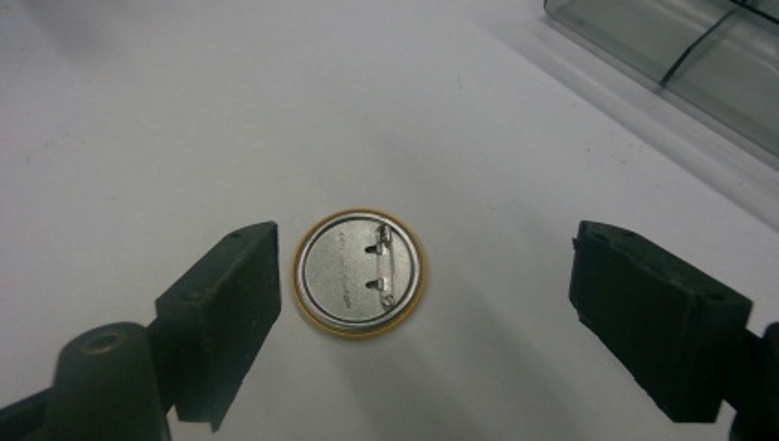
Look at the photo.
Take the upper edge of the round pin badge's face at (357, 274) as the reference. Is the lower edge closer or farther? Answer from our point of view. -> closer
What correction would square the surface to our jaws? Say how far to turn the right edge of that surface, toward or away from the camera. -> turn it 1° away from the camera
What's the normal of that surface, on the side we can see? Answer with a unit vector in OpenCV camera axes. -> x=-0.02, y=-0.44, z=-0.90
